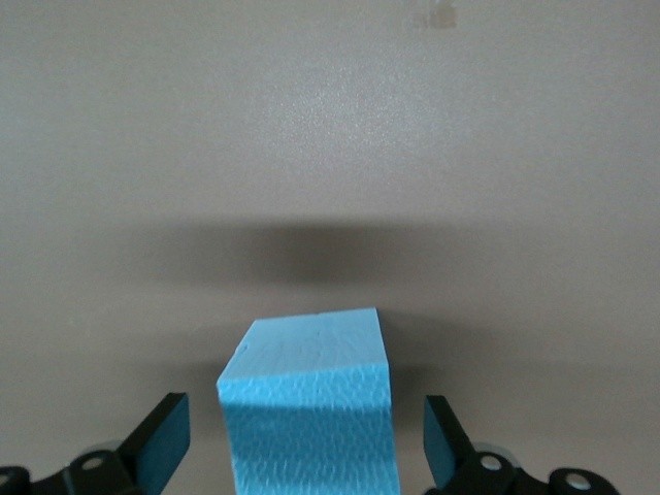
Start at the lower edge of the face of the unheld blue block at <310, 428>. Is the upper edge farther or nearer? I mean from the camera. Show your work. Normal (right, down, forward): (-0.04, 0.15, -0.99)
Result: Nearer
